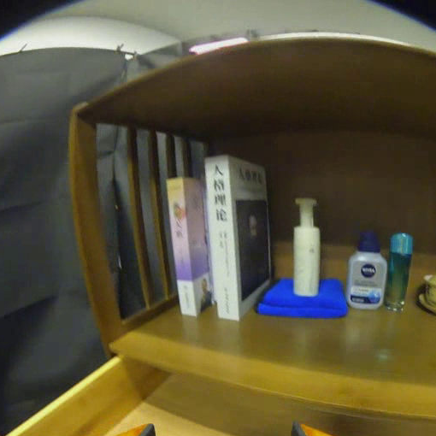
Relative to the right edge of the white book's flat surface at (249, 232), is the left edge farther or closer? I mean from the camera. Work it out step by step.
Normal (right, down, forward): [0.86, -0.07, -0.50]
Result: closer
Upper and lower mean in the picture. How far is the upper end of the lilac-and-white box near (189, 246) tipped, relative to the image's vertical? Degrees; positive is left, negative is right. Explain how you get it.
Ends: upper (183, 176); lower (197, 315)
Result: 6
